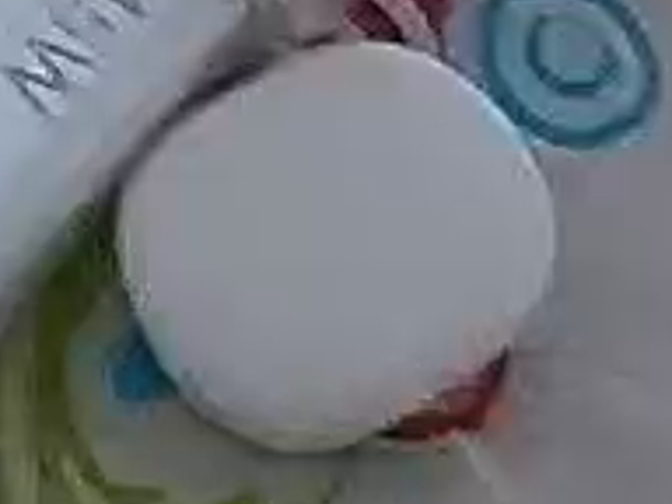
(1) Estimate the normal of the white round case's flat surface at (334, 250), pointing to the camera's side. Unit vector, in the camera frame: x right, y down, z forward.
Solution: [0.17, -0.34, -0.93]
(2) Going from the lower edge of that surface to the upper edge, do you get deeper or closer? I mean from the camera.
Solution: Deeper
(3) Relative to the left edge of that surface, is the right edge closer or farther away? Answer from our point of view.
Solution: Farther away
